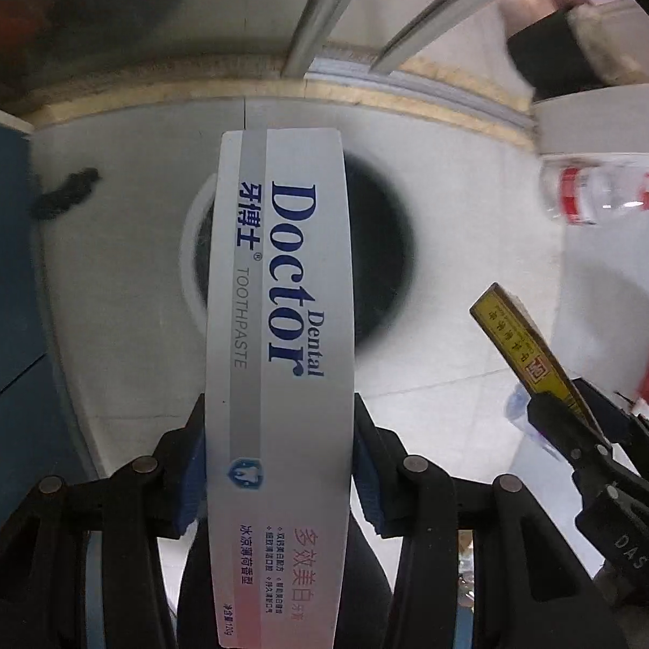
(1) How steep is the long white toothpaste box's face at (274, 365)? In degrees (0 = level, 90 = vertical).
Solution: 28 deg.
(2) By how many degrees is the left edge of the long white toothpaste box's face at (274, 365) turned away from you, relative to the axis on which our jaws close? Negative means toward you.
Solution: -1
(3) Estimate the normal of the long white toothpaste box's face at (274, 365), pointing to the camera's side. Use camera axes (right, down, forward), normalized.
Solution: x=0.16, y=-0.17, z=-0.97
